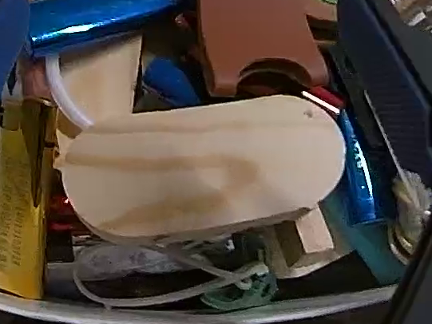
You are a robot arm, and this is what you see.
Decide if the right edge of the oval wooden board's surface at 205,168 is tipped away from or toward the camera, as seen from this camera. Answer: away
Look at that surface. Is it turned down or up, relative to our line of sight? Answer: up
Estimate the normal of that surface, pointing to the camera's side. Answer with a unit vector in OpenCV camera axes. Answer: x=0.15, y=-0.28, z=-0.95
